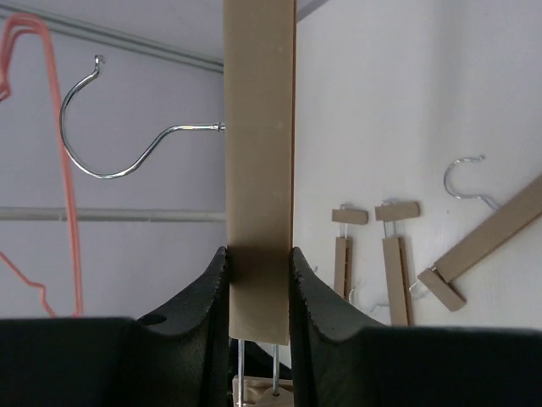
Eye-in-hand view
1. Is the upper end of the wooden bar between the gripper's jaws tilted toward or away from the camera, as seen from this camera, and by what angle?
toward the camera by 11 degrees
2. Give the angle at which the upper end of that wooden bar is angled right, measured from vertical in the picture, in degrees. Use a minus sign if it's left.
-1
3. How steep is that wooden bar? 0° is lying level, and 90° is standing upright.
9 degrees
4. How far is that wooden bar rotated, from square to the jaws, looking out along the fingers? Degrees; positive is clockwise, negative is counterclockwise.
-1
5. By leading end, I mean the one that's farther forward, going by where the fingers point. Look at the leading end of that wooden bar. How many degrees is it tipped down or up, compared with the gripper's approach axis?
up by 54 degrees
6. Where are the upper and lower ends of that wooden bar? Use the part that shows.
[257, 0] and [263, 344]
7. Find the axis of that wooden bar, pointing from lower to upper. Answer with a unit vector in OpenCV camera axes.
(-0.01, -0.97, -0.23)
